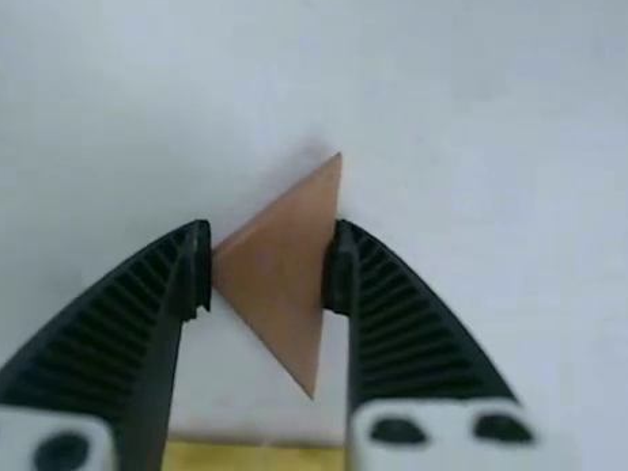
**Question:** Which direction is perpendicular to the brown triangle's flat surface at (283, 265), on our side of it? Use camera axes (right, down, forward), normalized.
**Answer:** (0.18, 0.35, -0.92)

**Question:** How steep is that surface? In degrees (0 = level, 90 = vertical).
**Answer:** 7°

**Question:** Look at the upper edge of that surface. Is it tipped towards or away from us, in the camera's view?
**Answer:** towards

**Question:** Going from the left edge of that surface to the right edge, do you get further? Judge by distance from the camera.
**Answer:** yep

